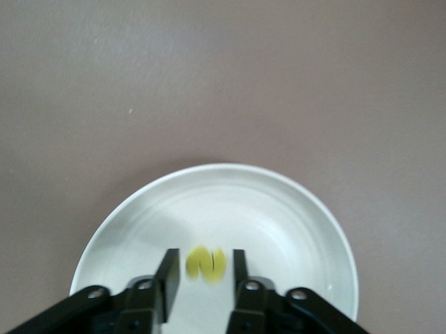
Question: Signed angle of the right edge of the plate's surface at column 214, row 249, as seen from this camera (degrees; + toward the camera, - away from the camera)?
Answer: -7

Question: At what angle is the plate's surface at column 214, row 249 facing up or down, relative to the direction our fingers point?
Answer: up by 3 degrees

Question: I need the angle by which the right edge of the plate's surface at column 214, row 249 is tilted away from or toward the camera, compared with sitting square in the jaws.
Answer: away from the camera by 8 degrees

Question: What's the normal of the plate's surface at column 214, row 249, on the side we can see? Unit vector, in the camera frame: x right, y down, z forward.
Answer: (0.15, 0.06, -0.99)

